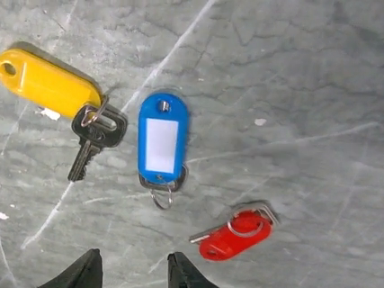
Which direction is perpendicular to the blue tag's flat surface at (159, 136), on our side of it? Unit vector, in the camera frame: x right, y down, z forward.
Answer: [0.00, 0.51, -0.86]
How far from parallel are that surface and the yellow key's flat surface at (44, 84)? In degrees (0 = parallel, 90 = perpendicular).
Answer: 3°
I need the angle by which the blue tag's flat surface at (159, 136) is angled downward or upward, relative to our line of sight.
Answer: Down by 30°
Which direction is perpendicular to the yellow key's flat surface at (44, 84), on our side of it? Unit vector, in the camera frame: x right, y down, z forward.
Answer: [-0.04, 0.52, -0.85]
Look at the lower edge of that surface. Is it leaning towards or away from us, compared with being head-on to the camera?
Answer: Away
